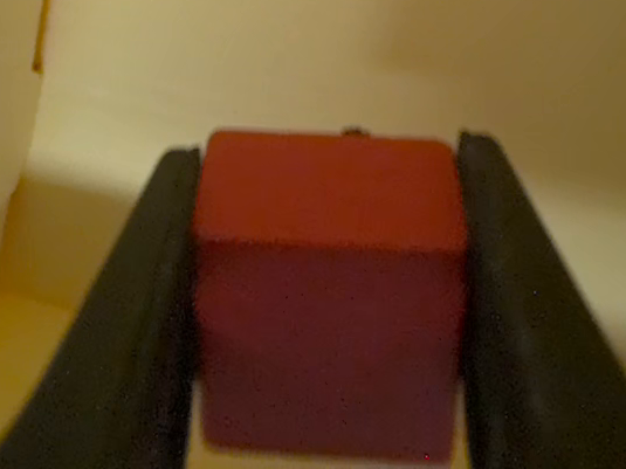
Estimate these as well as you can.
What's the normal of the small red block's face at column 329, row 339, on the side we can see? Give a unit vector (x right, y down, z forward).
x=-0.03, y=0.65, z=-0.76

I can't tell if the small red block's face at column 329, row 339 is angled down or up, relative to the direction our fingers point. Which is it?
Up.

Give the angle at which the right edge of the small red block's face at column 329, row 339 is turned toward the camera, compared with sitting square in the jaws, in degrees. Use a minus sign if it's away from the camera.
2

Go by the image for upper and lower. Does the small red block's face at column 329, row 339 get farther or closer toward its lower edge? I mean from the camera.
Farther.

